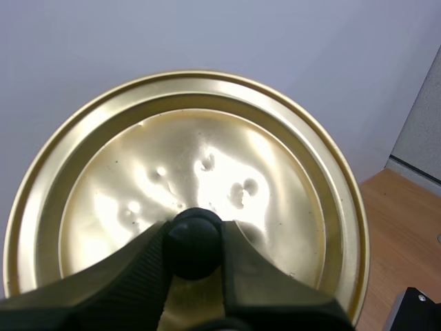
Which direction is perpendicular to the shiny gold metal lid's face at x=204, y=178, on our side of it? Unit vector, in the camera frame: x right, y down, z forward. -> [0.01, -0.15, -0.99]
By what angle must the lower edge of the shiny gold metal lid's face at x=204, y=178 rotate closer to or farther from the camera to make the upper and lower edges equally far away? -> Turn it farther from the camera by 6 degrees
